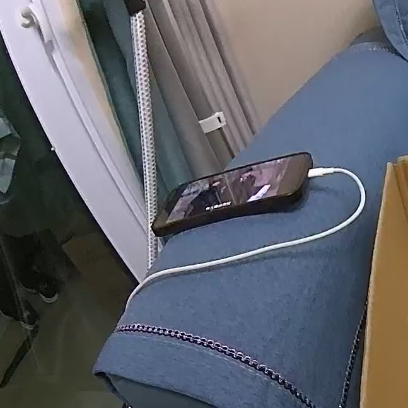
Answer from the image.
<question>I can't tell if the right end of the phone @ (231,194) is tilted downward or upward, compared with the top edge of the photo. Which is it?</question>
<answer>up</answer>
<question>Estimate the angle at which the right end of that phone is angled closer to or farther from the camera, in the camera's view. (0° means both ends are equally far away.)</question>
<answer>22° closer</answer>
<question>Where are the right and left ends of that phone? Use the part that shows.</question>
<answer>(315,171) and (150,221)</answer>
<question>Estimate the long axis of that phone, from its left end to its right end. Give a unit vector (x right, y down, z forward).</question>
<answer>x=0.88, y=-0.24, z=-0.42</answer>
